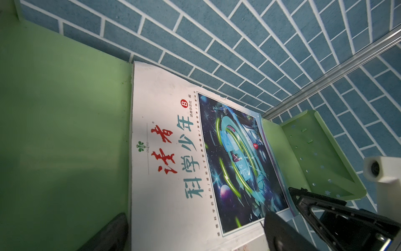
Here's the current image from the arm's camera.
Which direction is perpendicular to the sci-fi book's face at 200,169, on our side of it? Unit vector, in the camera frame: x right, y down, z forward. (0.61, -0.48, -0.64)
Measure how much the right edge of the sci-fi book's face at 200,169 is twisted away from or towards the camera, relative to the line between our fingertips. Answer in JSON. {"direction": "away", "degrees": 35}
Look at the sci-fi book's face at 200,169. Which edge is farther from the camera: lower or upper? Upper.
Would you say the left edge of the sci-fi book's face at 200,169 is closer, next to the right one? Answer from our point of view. Yes.
